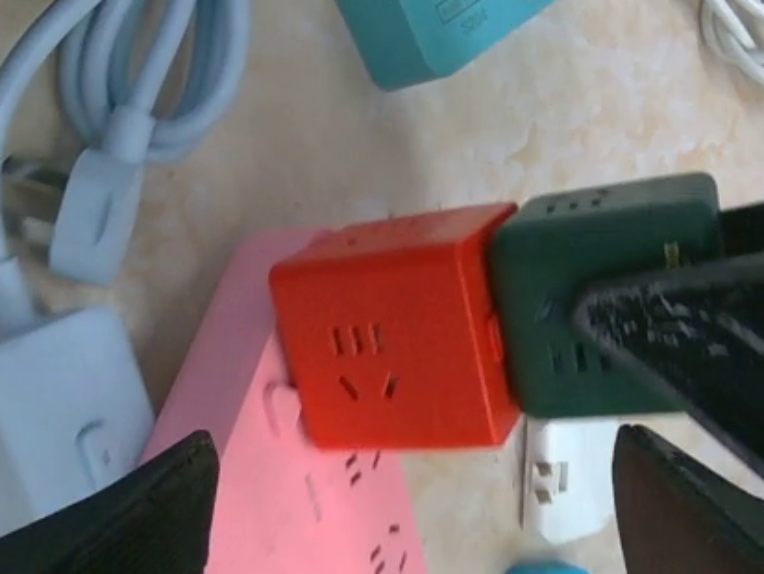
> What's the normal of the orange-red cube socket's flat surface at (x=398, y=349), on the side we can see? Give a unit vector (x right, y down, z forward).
(-0.43, 0.22, -0.87)
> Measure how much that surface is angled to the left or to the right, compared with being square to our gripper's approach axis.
to the left by 26 degrees
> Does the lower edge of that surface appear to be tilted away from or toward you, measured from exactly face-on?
away from me
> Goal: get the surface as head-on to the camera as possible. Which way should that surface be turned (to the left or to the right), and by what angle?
turn it to the right by 25 degrees
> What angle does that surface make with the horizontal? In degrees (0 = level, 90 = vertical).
66 degrees
